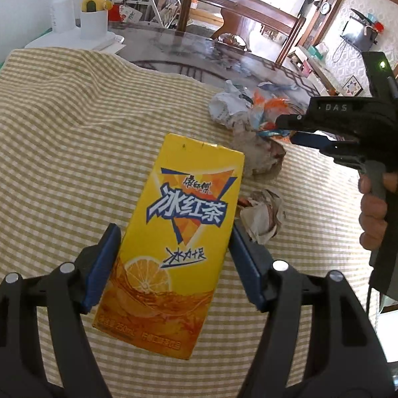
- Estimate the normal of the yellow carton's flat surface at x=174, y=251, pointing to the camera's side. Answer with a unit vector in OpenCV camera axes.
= [0.11, -0.35, -0.93]
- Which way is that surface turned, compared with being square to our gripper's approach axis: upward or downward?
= Upward.
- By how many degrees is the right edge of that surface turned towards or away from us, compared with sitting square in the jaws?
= 0°.
